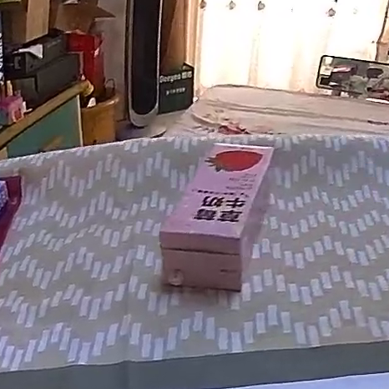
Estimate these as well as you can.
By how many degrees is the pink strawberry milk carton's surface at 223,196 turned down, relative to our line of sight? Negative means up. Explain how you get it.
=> Normal (right, down, forward): (-0.07, -0.86, -0.50)
Result: -60
